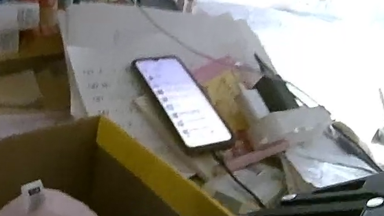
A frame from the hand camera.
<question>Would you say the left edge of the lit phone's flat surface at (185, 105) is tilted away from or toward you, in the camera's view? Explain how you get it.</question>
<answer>Normal (right, down, forward): (0.33, -0.70, -0.63)
Result: toward</answer>
